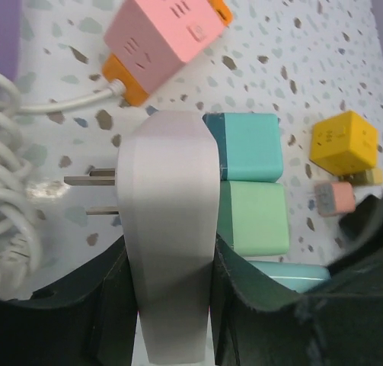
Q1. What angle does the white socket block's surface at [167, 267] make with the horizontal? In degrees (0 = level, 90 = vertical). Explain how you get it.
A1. Normal (right, down, forward): (0.05, 0.56, -0.82)
Up: (0.52, -0.17, -0.84)
Result: 51°

